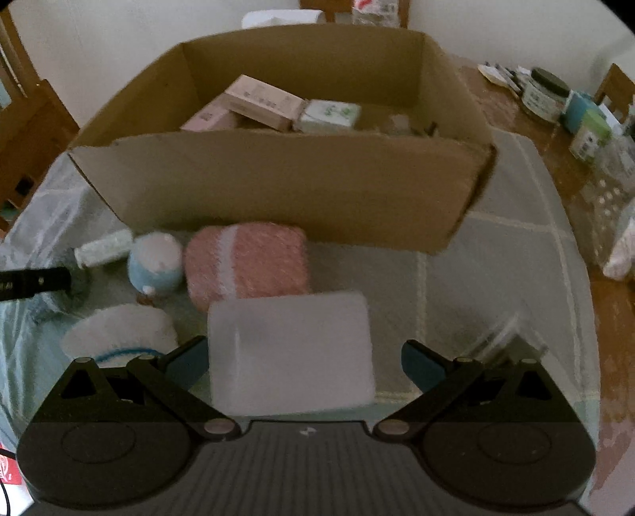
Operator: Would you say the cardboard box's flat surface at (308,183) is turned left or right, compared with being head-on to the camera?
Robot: Left
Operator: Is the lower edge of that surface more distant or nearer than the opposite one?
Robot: More distant
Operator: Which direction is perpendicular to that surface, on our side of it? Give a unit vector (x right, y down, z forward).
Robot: [-0.13, 0.87, -0.47]
